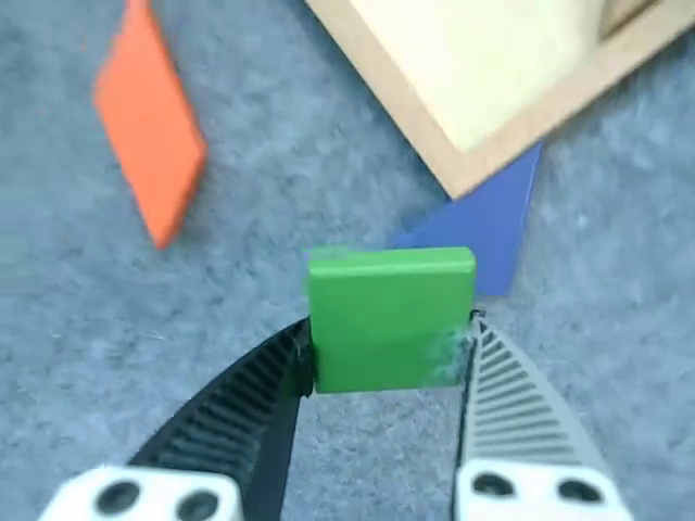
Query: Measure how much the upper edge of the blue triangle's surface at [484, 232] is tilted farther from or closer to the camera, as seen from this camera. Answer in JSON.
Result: {"direction": "closer", "degrees": 7}
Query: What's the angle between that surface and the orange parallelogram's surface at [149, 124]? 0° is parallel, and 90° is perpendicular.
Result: 6 deg
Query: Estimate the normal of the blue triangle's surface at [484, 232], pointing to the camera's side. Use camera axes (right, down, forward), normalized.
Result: [-0.03, 0.18, -0.98]
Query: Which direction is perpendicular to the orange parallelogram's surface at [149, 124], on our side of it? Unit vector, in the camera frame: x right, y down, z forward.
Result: [-0.13, 0.20, -0.97]
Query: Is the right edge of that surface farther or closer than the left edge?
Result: closer
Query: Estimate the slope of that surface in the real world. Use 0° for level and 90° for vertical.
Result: 1 deg
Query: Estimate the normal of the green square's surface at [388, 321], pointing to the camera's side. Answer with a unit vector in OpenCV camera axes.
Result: [-0.02, 0.32, -0.95]
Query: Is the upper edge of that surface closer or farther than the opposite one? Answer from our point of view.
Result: closer
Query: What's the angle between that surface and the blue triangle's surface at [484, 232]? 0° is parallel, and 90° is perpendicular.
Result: 8 deg
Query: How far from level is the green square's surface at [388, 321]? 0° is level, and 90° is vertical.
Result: 8 deg
